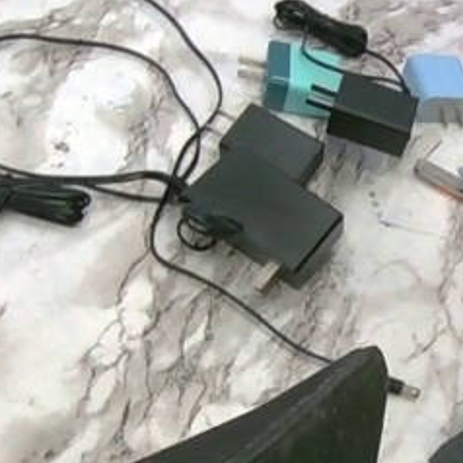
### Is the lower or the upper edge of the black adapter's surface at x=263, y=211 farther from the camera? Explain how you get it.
Normal (right, down, forward): x=0.01, y=-0.47, z=-0.89
Result: Upper.

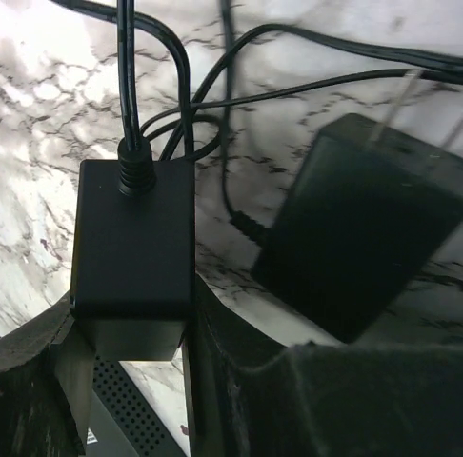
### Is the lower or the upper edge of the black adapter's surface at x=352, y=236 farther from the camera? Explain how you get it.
Normal (right, down, forward): x=-0.53, y=0.39, z=-0.75
Result: Lower.

